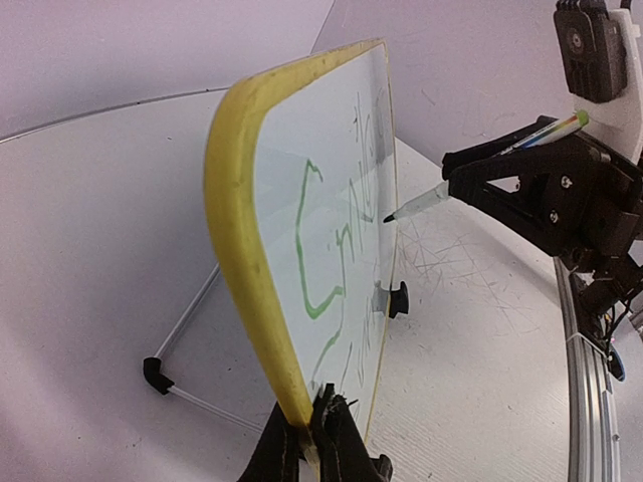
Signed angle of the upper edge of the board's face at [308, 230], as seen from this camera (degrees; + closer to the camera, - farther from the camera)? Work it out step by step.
Normal (right, down, forward): x=0.96, y=0.03, z=-0.28
Result: 4

